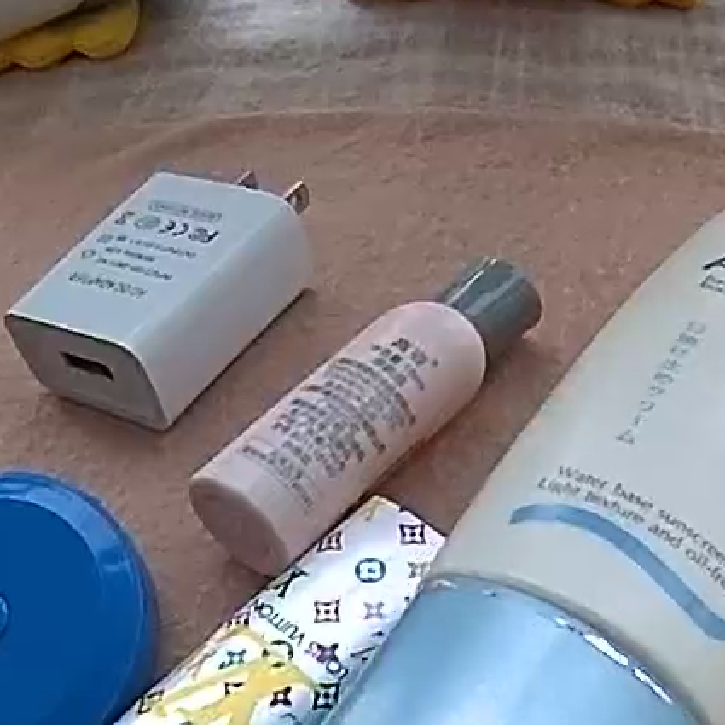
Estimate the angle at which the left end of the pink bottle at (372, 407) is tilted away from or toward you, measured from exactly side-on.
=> toward by 35 degrees
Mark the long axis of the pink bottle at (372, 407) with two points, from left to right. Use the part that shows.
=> (220, 541) and (528, 278)
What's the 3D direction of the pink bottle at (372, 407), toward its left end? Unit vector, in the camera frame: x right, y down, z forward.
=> (-0.62, 0.54, -0.57)
